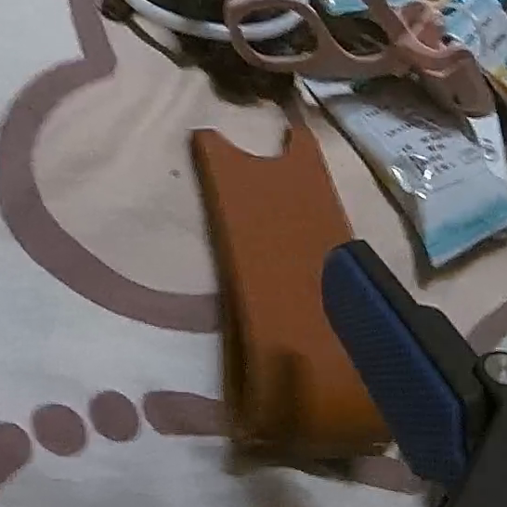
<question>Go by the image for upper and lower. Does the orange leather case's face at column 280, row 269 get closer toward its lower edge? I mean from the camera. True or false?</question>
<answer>True</answer>
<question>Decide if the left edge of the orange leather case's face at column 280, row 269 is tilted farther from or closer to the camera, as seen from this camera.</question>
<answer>Closer</answer>
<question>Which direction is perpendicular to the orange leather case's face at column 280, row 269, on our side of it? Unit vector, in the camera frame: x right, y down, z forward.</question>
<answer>(0.41, -0.57, -0.71)</answer>
